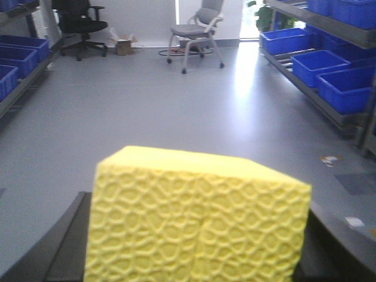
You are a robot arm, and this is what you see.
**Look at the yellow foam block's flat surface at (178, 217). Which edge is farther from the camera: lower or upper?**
Lower.

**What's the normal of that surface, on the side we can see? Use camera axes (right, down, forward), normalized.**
(0.09, 0.10, -0.99)

